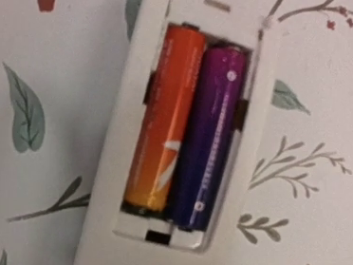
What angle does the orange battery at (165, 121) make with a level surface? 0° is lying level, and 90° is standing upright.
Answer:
1°
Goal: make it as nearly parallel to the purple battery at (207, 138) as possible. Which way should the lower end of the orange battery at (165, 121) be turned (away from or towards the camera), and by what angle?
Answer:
0°
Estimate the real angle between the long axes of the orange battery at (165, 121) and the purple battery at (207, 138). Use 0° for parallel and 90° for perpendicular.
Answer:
2°
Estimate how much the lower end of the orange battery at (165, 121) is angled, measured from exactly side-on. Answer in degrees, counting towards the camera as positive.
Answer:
4
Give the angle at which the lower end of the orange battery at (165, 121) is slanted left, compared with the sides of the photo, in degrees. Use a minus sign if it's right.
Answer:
15
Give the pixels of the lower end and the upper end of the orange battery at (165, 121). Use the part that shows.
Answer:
(139, 214) and (188, 27)
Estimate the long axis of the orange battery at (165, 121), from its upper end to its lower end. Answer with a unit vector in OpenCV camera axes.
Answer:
x=-0.26, y=0.96, z=-0.04
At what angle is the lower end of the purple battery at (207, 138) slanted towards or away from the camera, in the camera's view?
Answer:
towards the camera by 3°
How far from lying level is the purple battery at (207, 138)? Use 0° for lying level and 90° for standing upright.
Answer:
1°
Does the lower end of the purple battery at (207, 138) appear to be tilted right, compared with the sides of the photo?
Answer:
no
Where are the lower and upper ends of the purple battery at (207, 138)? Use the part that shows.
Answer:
(184, 229) and (226, 46)
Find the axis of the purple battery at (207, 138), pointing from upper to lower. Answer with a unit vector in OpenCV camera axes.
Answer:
x=-0.23, y=0.97, z=-0.04
